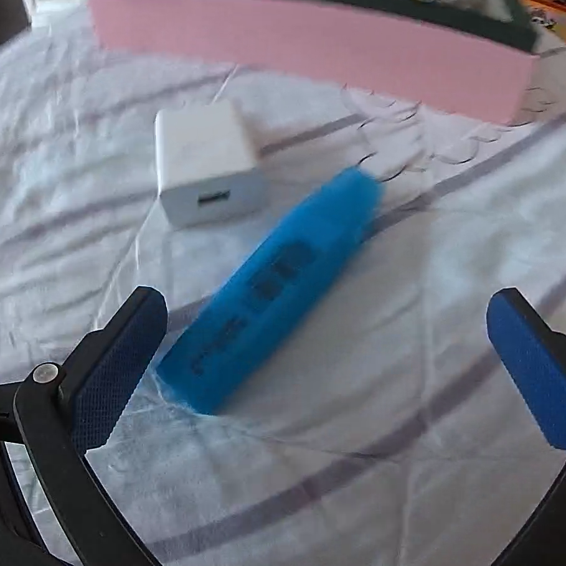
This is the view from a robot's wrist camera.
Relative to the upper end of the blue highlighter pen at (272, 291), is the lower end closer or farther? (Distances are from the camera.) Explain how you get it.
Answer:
Ends: lower (174, 404); upper (369, 173)
Axis, upper to lower (right, down, forward): x=-0.61, y=0.74, z=-0.28
Result: Closer
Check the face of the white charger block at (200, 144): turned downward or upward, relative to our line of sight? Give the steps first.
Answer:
Normal (right, down, forward): x=-0.03, y=-0.48, z=-0.88
Result: Up
